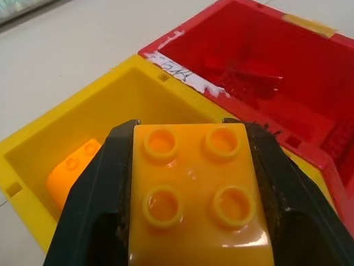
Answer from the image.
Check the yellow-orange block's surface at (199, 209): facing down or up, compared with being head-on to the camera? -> up
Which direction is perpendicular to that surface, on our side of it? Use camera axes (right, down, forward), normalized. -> x=0.03, y=-0.51, z=-0.86
